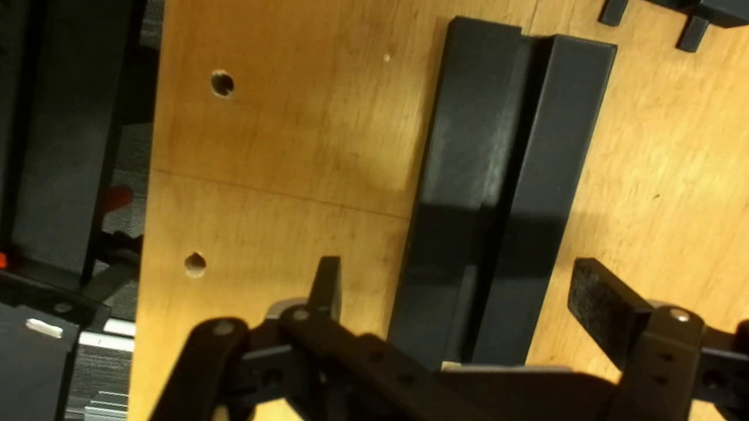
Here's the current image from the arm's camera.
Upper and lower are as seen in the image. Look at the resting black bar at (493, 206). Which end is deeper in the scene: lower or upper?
Lower.
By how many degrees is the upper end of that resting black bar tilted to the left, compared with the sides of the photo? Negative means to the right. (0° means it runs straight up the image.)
-14
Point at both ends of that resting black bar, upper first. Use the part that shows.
(537, 26) and (451, 376)
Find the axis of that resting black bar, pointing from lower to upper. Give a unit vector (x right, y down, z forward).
x=0.16, y=-0.95, z=-0.25
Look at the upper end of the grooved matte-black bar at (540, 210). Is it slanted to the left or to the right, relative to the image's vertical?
Right.
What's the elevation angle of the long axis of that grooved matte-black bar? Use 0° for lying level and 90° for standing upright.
0°.
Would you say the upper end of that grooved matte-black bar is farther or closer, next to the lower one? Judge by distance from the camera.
Closer.
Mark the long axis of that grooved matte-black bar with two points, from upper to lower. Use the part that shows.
(590, 39) and (494, 369)
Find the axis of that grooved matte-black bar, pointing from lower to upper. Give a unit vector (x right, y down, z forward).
x=0.18, y=-0.95, z=-0.25
